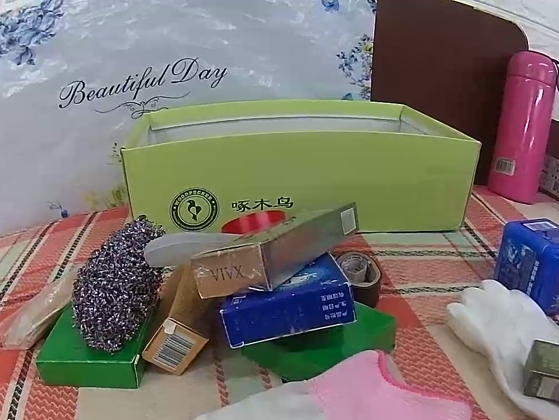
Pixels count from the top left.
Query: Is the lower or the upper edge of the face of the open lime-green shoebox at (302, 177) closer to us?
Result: Upper
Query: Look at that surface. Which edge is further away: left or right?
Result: Right
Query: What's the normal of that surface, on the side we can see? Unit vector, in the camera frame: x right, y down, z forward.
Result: (0.17, 0.42, -0.89)
